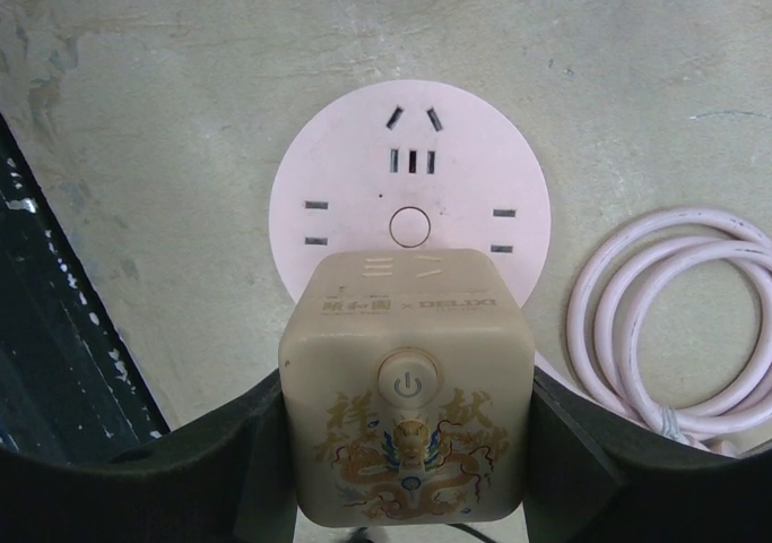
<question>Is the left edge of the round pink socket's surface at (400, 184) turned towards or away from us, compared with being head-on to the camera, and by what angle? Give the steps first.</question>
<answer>Normal (right, down, forward): x=-0.07, y=0.16, z=-0.99
Result: 2 deg away from us</answer>
